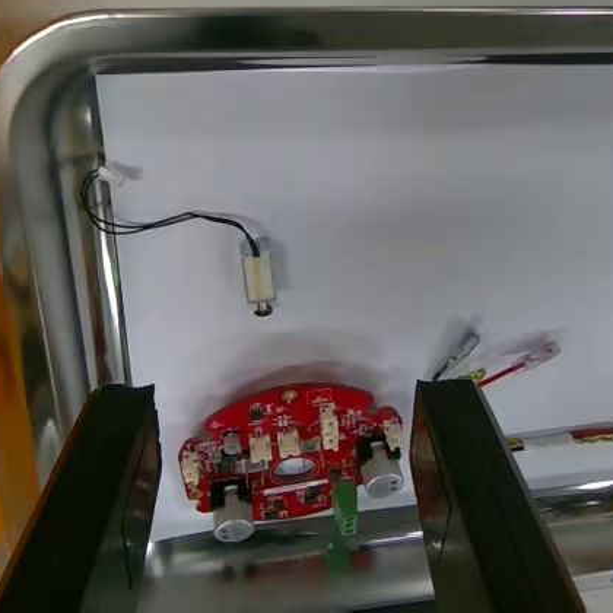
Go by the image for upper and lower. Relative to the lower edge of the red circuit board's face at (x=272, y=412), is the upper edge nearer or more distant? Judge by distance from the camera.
Nearer.
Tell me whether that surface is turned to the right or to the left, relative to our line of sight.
To the right.
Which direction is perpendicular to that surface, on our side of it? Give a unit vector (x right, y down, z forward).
[0.18, 0.70, -0.69]
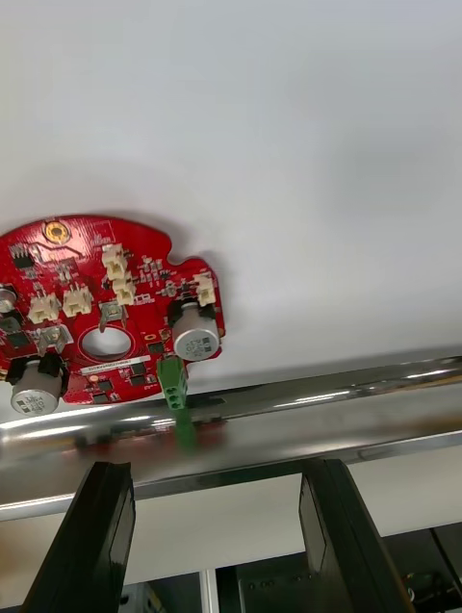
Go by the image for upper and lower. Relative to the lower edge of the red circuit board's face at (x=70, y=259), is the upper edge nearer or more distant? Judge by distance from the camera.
Nearer.
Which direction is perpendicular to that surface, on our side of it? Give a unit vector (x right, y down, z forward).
[0.18, 0.64, -0.74]
